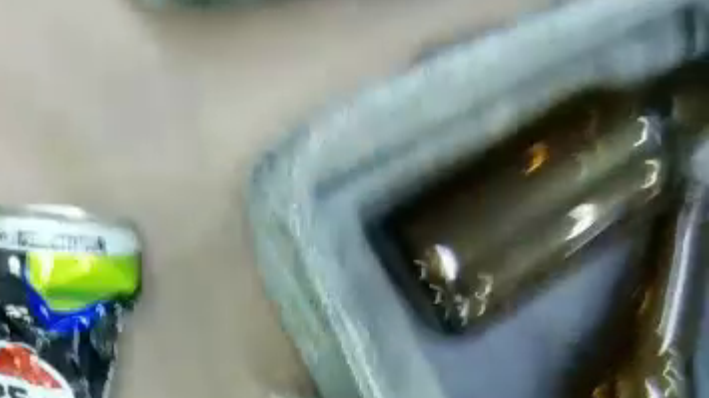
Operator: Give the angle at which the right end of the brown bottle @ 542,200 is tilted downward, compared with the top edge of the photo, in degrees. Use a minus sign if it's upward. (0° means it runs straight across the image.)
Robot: -36
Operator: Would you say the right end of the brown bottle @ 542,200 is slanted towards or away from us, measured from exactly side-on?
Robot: Away
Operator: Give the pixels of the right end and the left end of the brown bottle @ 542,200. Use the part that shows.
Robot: 669,105 and 409,295
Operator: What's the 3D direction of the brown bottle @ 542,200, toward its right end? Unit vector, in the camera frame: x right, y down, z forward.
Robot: [0.81, -0.57, 0.15]
